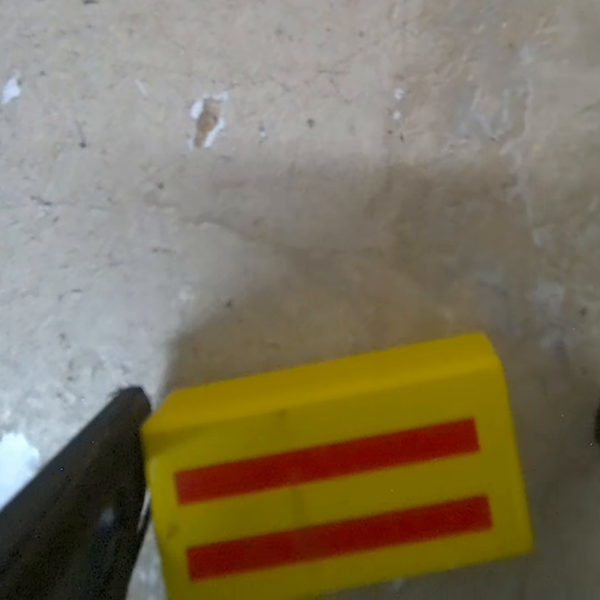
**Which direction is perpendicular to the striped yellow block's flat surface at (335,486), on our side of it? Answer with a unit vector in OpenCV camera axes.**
[-0.11, 0.24, -0.97]

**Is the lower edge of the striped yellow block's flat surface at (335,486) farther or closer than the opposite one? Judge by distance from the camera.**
farther

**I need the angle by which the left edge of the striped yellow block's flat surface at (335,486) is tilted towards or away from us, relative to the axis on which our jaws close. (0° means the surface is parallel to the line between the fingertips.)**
0 deg

